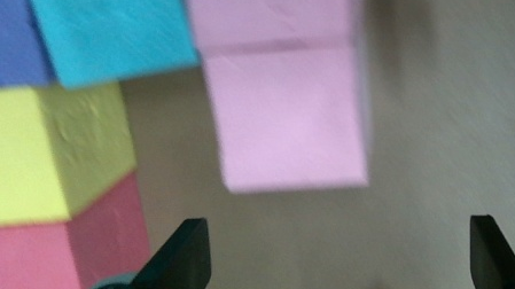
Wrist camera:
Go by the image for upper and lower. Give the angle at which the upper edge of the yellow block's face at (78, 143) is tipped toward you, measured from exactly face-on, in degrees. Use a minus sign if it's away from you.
-1
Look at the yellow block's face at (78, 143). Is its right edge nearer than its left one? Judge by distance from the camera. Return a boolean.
False
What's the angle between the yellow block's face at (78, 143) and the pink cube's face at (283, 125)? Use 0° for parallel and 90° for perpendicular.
90°.
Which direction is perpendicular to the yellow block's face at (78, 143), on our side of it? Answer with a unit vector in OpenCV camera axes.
[0.96, -0.03, -0.29]
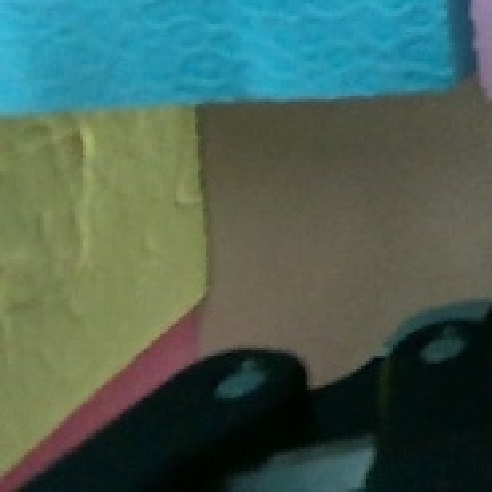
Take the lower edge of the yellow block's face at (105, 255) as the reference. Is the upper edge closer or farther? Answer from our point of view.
Closer.
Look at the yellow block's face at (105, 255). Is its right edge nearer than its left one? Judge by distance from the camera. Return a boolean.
False
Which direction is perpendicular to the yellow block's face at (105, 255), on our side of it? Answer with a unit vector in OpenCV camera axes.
[0.87, 0.16, -0.47]
